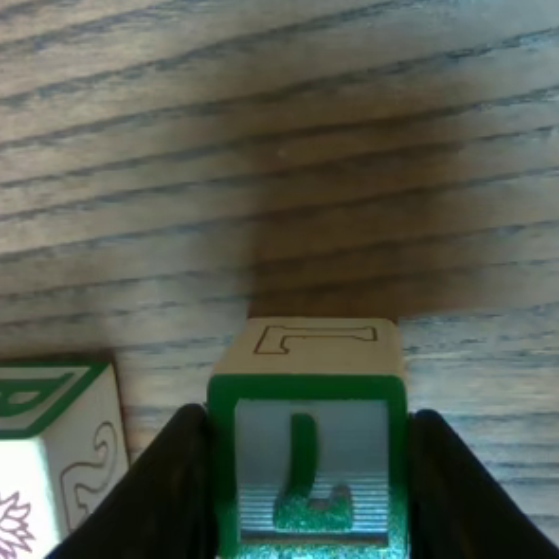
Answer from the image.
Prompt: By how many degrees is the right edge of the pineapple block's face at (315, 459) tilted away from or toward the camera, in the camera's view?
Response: 2° toward the camera

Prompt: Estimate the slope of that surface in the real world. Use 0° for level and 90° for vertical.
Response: 14°

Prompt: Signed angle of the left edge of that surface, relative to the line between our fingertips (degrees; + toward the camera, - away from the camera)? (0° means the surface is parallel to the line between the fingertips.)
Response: 0

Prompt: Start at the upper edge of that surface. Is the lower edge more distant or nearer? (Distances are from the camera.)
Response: more distant

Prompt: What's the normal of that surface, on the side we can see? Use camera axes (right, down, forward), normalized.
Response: [-0.09, 0.08, -0.99]

